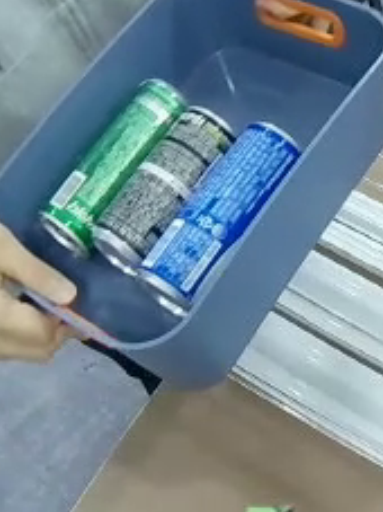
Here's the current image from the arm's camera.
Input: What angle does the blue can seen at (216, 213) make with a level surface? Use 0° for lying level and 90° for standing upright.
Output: 3 deg
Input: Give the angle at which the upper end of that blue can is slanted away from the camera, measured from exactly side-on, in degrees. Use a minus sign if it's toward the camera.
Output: 17
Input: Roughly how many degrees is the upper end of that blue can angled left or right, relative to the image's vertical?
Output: right by 37 deg
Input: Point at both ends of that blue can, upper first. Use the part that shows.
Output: (280, 130) and (155, 298)
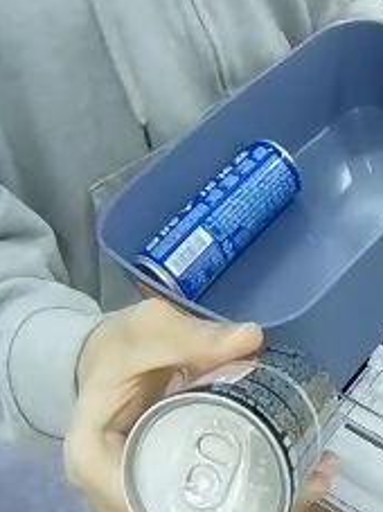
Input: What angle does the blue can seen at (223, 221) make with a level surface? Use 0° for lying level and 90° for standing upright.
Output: 3 deg
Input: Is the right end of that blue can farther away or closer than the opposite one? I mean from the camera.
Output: farther away
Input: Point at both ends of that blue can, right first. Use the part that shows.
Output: (290, 157) and (158, 286)
